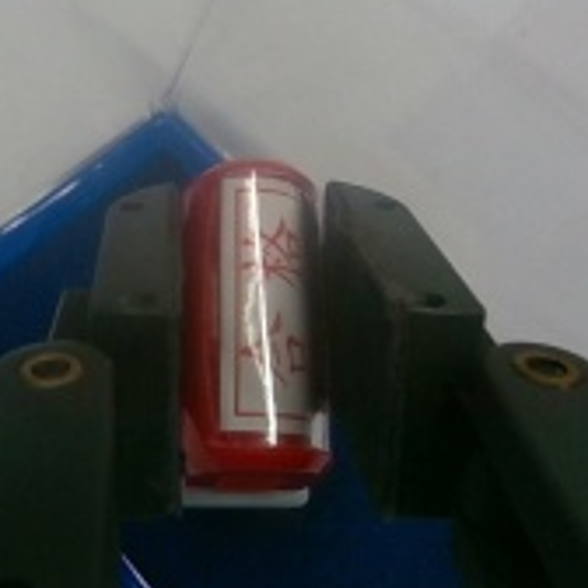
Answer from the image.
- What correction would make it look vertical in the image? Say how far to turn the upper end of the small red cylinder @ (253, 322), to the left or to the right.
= Turn it 1° to the right.
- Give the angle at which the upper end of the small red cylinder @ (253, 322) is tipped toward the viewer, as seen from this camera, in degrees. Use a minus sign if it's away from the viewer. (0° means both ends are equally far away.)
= -15
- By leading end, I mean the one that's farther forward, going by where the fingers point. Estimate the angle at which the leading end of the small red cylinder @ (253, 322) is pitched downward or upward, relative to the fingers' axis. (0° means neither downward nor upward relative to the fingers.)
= 49° upward.
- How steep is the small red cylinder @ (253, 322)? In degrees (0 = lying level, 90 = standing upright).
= 4°.
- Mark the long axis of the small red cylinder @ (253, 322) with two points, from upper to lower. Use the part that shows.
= (249, 162) and (256, 492)
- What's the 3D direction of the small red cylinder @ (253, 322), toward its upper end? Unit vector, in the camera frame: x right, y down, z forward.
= (-0.03, -0.96, 0.29)
